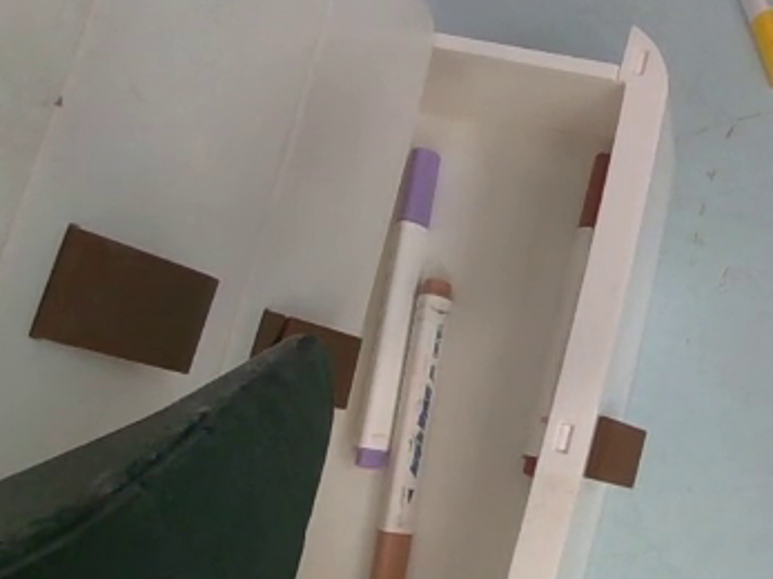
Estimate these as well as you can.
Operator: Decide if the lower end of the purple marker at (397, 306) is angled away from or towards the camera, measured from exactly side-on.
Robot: towards the camera
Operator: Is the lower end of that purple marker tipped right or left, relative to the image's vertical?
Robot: left
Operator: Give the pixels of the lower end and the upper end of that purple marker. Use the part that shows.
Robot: (367, 467) and (427, 149)
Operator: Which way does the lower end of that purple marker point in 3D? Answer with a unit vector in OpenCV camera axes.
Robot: (-0.18, 0.97, -0.18)
